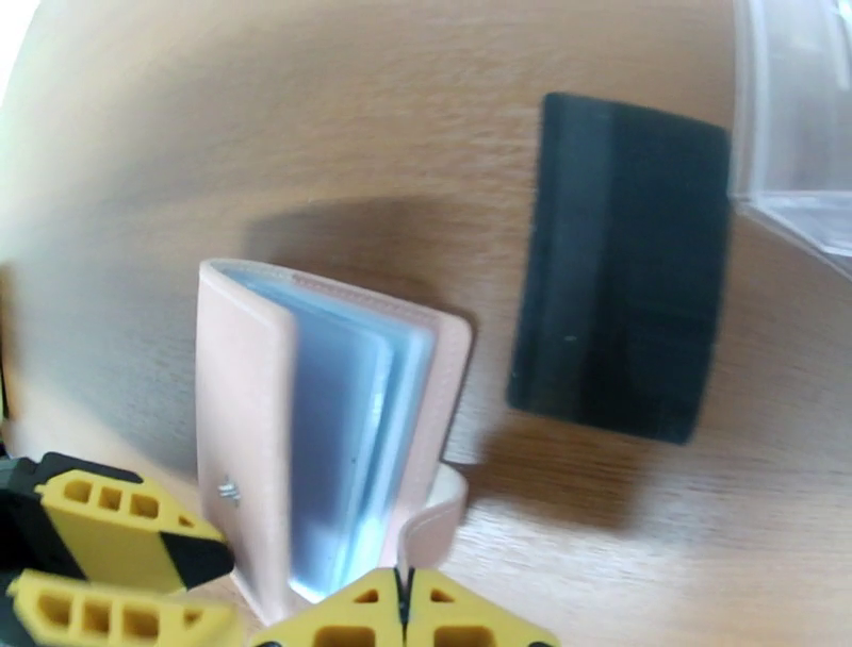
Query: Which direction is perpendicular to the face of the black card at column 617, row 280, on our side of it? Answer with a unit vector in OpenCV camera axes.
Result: (-0.34, 0.09, -0.94)
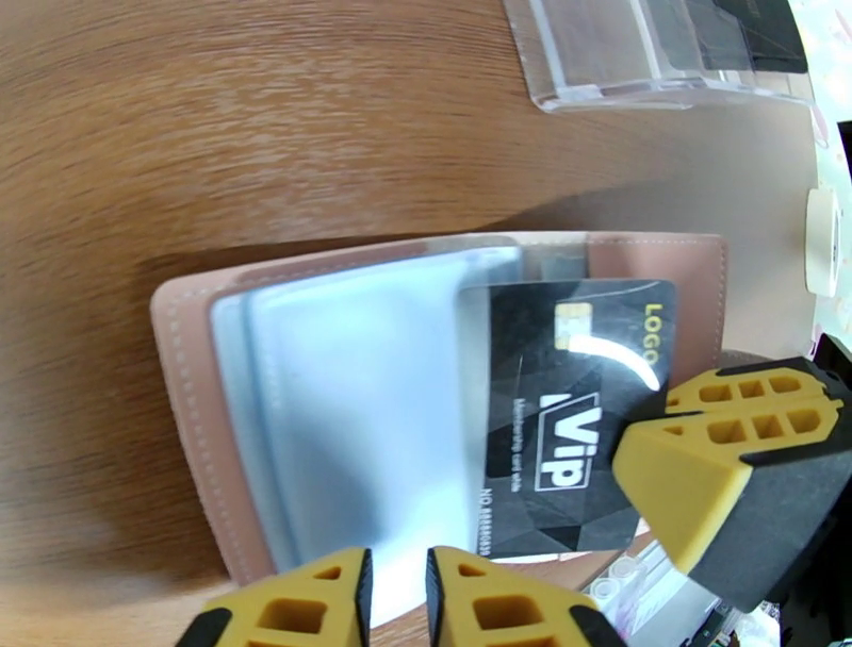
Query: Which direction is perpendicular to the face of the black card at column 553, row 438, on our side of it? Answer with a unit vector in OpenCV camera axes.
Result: (-0.02, 0.28, -0.96)
